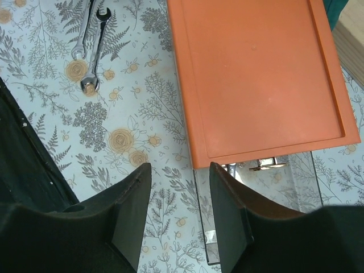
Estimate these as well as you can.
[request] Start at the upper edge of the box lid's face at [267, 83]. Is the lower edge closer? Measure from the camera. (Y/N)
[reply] Y
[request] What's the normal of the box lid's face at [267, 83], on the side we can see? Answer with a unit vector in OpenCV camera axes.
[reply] [-0.01, -0.15, -0.99]
